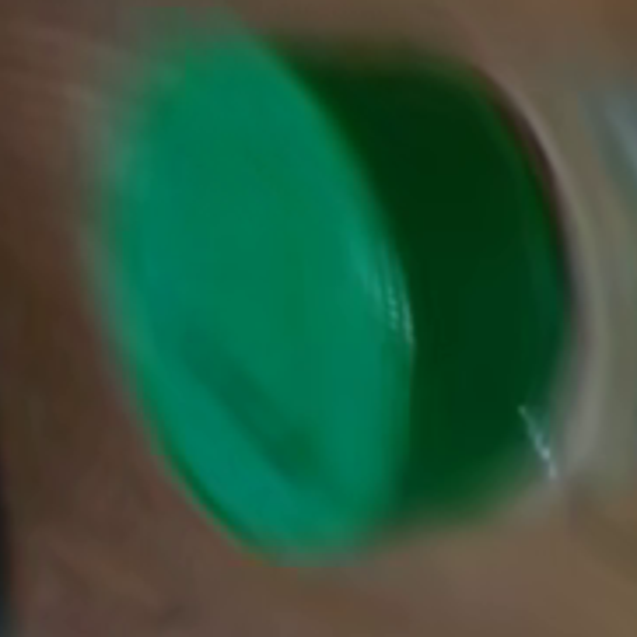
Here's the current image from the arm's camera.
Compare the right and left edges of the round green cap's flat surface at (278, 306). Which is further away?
left
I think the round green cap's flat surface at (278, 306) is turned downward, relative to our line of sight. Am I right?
yes
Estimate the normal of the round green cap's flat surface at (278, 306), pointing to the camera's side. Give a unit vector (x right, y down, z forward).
x=-0.85, y=0.12, z=-0.51
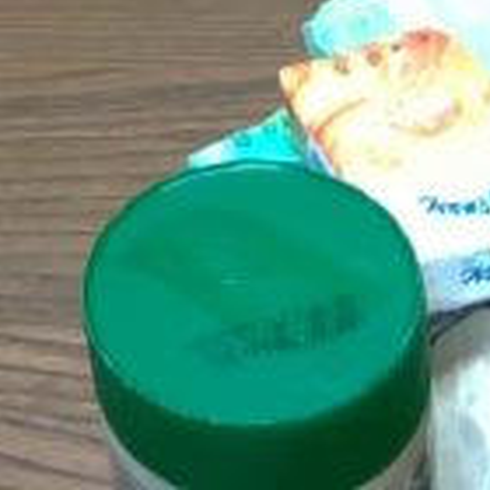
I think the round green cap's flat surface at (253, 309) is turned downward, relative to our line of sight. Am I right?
no
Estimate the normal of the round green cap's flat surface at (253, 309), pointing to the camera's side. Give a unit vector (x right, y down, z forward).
x=-0.09, y=-0.69, z=-0.72
